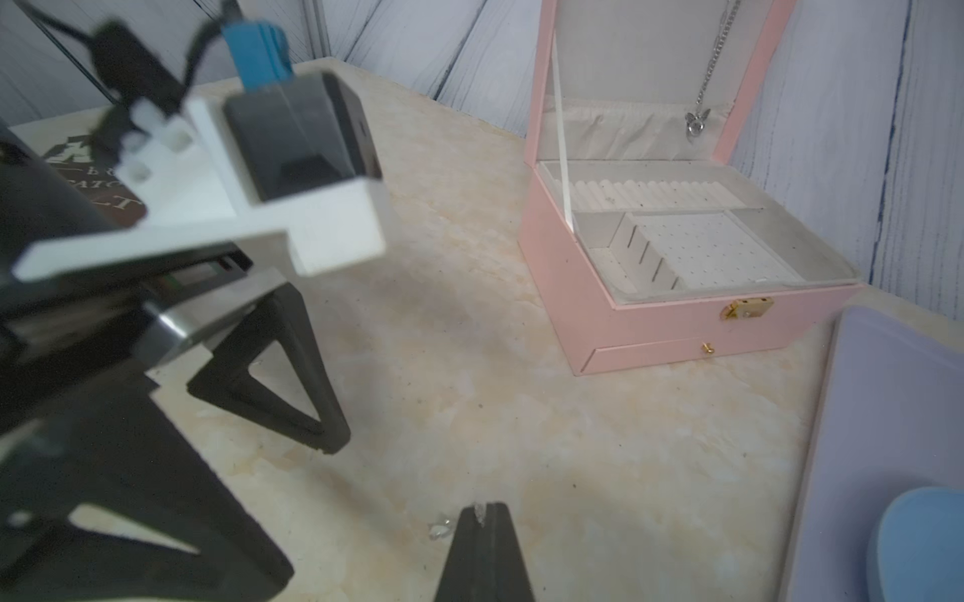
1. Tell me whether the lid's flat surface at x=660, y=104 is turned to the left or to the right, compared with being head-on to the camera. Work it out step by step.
Normal (right, down, forward): x=0.26, y=0.48, z=-0.84
Result: right
